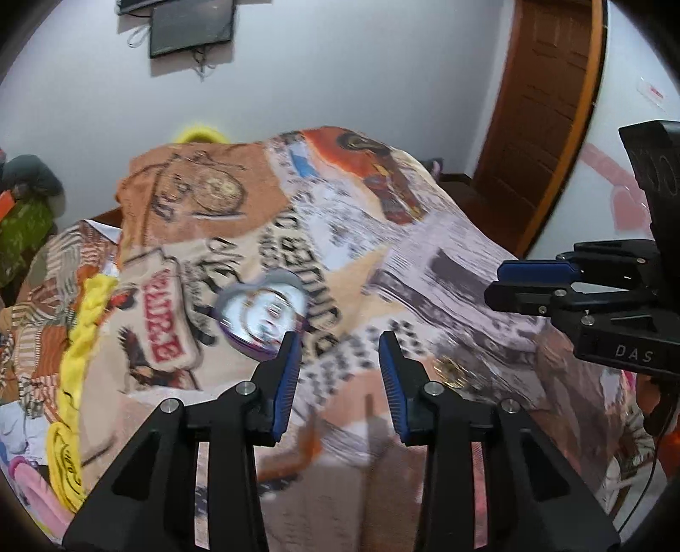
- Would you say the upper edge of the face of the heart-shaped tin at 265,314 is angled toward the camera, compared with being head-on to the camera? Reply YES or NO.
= NO
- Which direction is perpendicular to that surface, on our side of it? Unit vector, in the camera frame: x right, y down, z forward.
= x=-0.01, y=-0.60, z=-0.80
